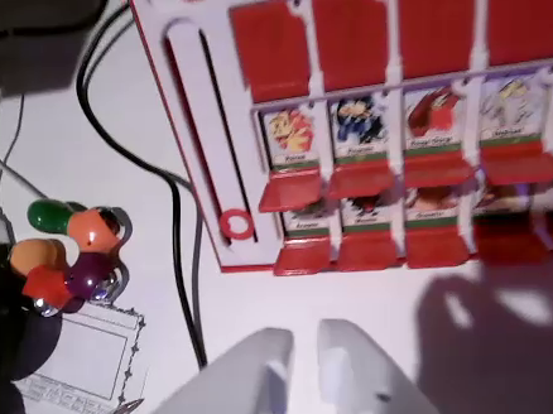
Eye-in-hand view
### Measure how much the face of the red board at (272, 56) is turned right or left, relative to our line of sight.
9° left.

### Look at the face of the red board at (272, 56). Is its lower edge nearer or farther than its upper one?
Farther.

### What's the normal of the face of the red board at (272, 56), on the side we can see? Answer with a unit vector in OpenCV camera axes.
(-0.14, 0.48, -0.86)

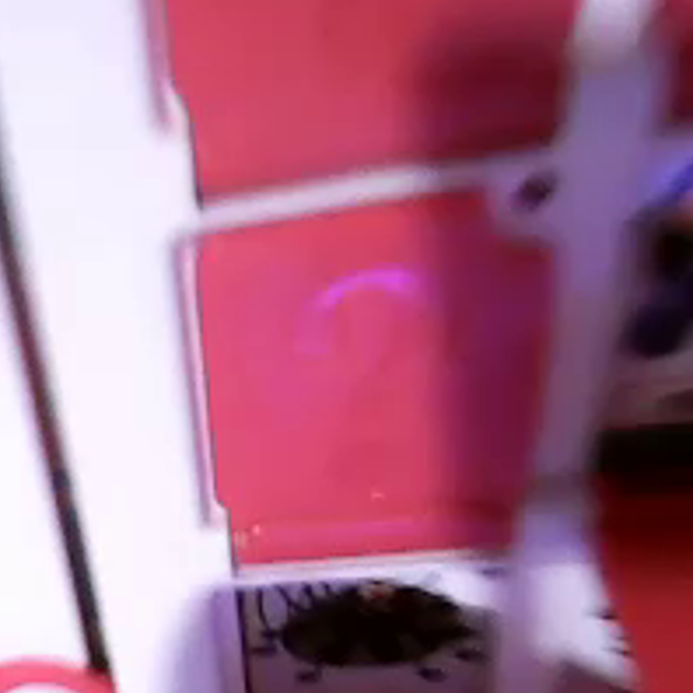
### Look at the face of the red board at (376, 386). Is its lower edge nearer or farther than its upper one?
Farther.

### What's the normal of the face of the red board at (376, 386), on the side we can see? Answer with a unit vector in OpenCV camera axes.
(0.11, 0.57, -0.82)

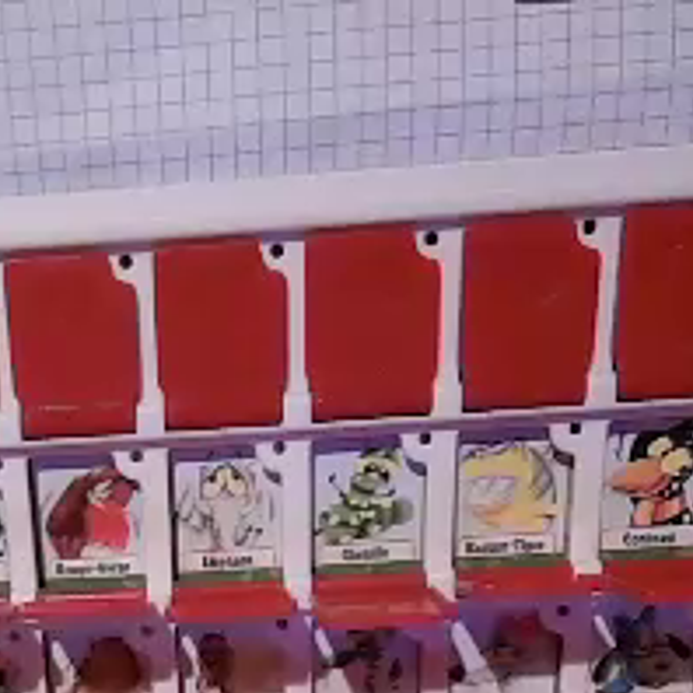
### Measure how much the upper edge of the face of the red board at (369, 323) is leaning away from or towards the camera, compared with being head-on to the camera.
3° towards the camera.

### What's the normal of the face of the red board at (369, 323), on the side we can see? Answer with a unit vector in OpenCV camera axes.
(0.11, 0.07, -0.99)

